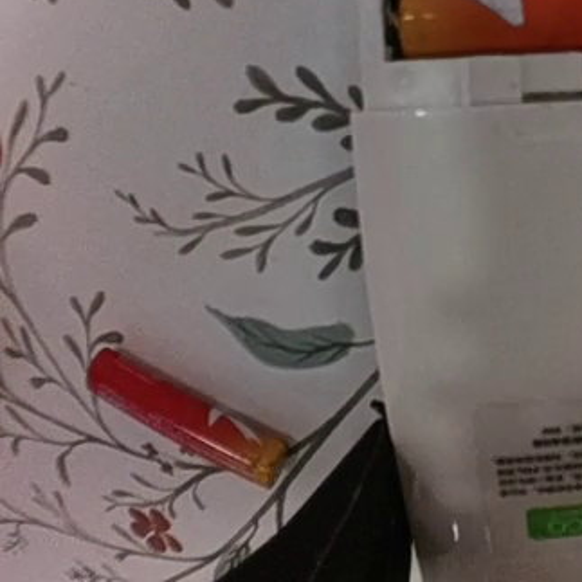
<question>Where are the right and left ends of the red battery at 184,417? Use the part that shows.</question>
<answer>280,468 and 92,359</answer>
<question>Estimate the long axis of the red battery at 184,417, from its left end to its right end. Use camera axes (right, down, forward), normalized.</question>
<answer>[0.88, 0.42, -0.22]</answer>
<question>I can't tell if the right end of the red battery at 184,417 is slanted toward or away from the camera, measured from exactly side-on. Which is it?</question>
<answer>Toward</answer>
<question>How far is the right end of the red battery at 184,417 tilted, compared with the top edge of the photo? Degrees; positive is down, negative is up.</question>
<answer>30</answer>
